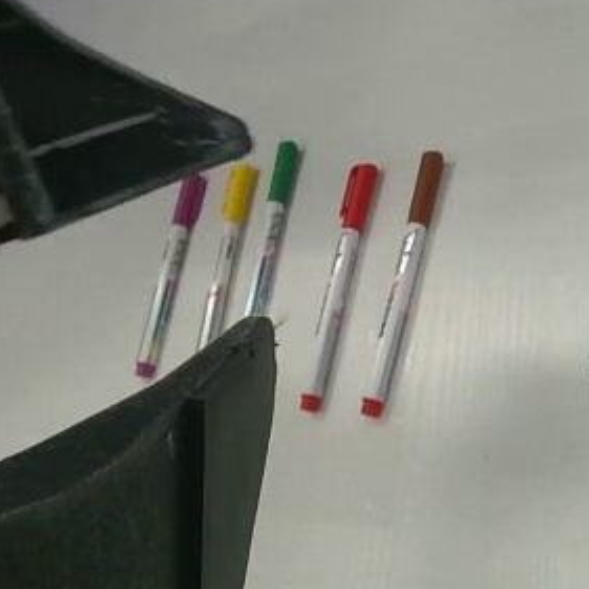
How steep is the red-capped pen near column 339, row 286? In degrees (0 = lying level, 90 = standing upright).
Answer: 2°
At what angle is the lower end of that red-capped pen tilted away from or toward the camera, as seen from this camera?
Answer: toward by 16°
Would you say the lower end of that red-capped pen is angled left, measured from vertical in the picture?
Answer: yes
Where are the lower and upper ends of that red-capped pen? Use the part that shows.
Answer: column 313, row 412 and column 365, row 162
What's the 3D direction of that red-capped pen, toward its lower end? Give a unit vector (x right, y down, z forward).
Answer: x=-0.21, y=0.95, z=-0.25
